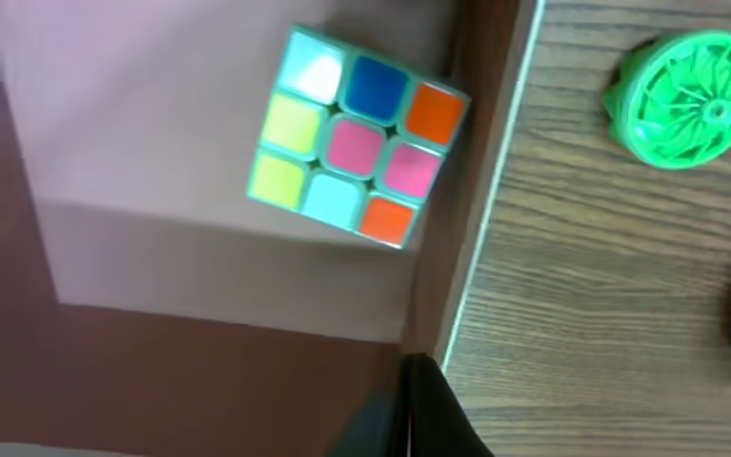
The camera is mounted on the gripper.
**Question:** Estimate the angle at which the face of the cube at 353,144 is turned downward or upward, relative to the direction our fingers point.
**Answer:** 0°

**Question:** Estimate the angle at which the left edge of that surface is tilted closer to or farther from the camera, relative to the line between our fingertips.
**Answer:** 0°

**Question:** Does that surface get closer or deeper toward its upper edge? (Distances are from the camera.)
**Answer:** closer

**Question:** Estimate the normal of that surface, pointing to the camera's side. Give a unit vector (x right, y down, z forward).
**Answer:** (-0.09, 0.41, -0.91)

